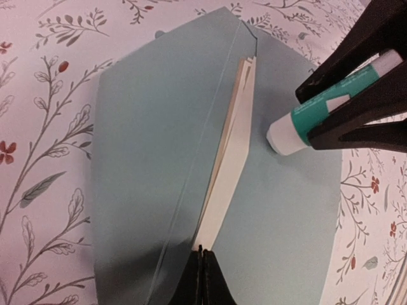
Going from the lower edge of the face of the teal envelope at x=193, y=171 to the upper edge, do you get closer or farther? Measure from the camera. Farther
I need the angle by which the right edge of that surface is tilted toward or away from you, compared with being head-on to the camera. Away by 16 degrees
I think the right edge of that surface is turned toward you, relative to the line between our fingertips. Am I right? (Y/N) N
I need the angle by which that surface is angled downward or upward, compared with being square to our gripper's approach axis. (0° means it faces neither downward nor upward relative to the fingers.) Up by 42 degrees
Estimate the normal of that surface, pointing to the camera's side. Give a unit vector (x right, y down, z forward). x=0.32, y=-0.26, z=-0.91
